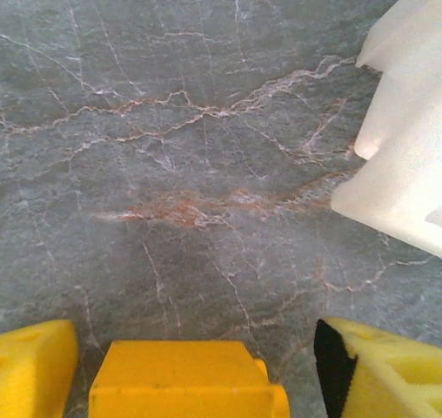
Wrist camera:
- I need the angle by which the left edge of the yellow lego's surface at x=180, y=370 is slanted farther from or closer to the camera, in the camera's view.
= Closer by 3°.
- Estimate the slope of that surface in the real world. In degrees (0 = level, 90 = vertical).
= 89°.
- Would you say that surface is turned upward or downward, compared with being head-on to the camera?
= Up.
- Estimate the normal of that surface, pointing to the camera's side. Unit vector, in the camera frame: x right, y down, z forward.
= x=0.01, y=-1.00, z=0.09
